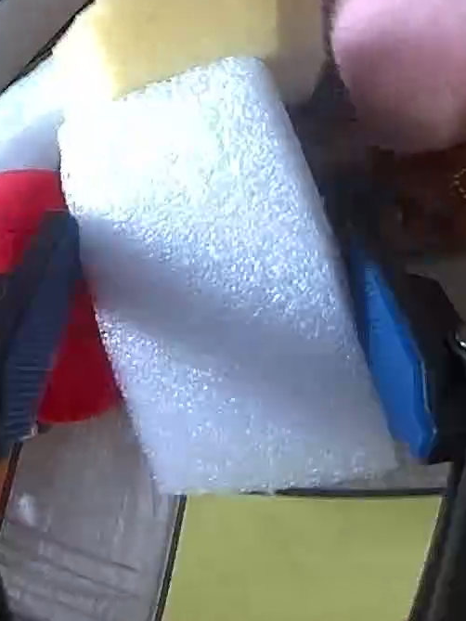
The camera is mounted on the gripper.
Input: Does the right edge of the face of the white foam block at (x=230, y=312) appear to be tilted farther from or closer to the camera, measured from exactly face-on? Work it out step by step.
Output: Normal (right, down, forward): [-0.23, 0.04, -0.97]
Result: closer to the camera
